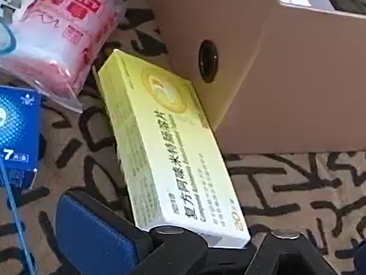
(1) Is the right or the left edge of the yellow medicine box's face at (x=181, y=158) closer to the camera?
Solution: the left edge
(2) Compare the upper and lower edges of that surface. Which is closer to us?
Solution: the lower edge
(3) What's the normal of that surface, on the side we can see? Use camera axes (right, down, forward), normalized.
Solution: (0.61, -0.62, -0.49)
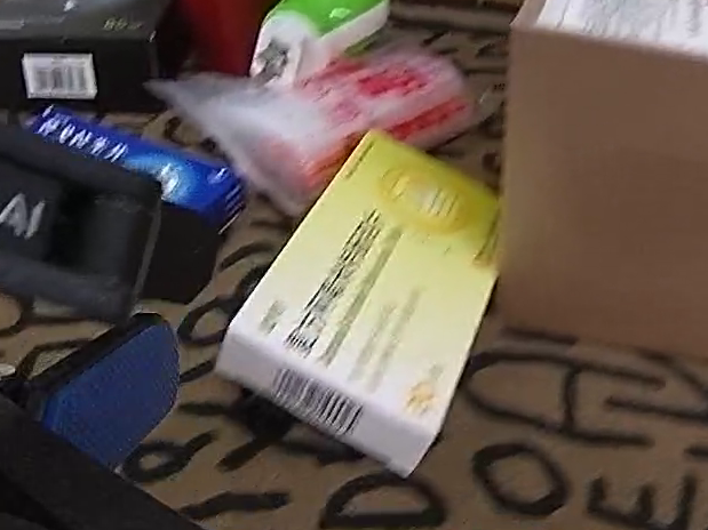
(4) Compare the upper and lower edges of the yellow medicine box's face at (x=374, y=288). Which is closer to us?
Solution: the lower edge
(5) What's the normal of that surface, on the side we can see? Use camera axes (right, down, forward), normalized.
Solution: (0.29, -0.66, -0.69)
